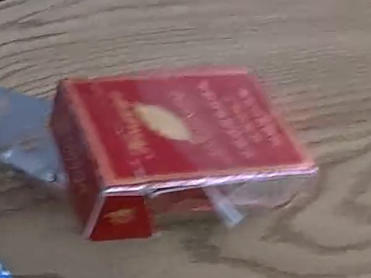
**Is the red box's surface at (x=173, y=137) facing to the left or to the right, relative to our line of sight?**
To the right.

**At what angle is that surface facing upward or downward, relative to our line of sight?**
49 deg upward.

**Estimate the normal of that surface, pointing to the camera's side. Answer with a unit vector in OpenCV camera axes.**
(0.32, -0.72, -0.61)

